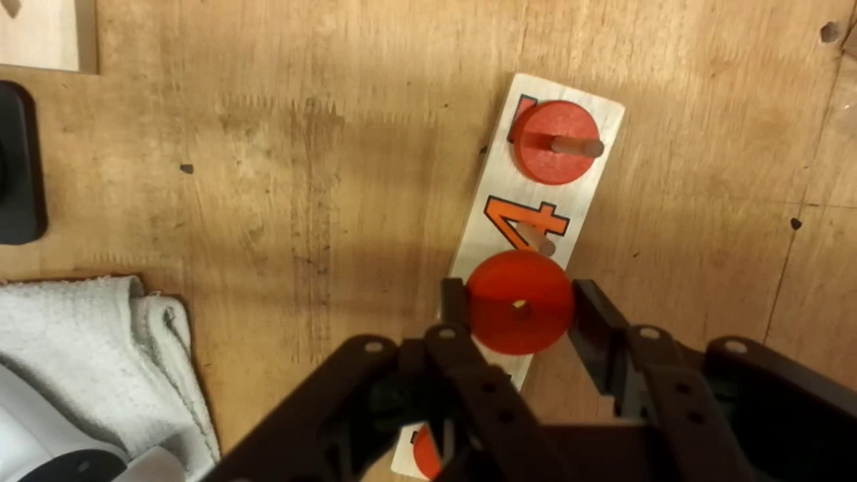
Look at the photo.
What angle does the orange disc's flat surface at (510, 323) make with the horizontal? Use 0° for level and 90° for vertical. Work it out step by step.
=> Normal (right, down, forward): (-0.07, 0.05, -1.00)
Up: (0.01, 0.24, -0.97)
Result: 12 deg
